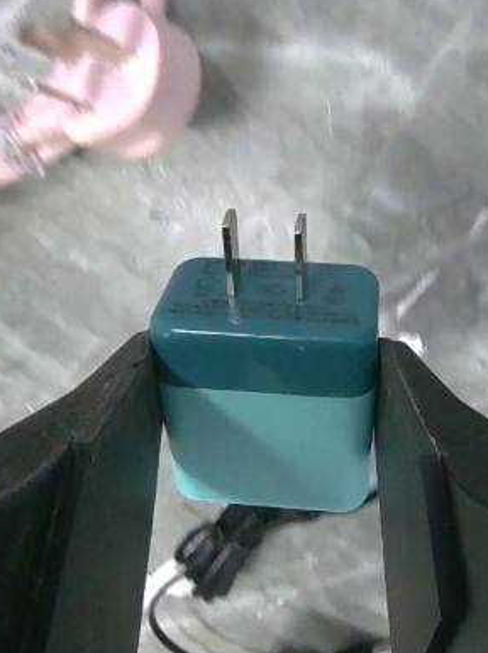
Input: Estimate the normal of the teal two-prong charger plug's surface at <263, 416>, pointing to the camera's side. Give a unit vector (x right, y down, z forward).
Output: [-0.19, 0.61, -0.77]
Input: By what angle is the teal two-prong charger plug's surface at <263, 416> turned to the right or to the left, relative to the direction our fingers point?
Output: To the left by 7°.
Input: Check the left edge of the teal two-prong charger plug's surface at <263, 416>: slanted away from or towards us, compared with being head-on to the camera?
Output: Away from us.
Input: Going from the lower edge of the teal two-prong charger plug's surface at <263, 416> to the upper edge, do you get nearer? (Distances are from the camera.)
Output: Yes.
